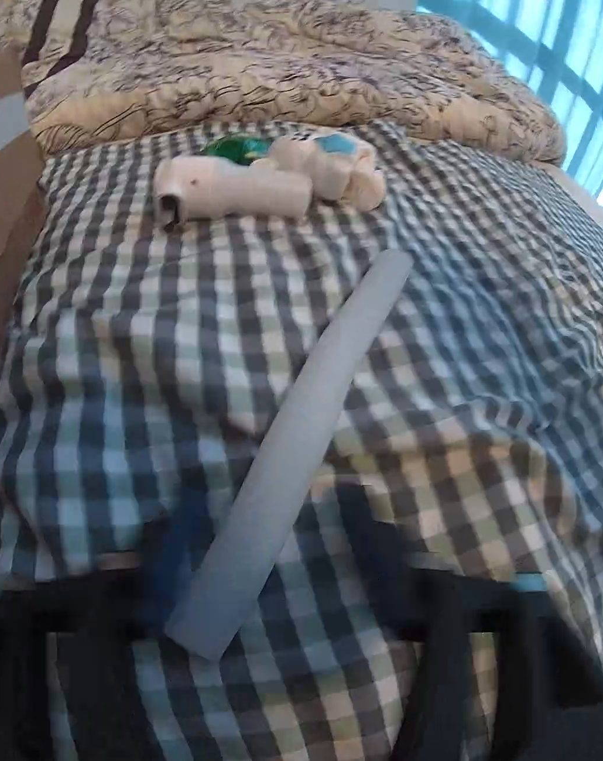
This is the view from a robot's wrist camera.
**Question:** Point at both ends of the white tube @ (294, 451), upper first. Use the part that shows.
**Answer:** (391, 246) and (185, 649)

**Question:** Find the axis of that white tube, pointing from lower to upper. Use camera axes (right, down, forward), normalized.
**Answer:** (0.40, -0.72, 0.56)

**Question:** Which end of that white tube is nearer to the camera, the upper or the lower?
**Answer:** lower

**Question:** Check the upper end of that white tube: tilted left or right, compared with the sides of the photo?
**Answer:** right

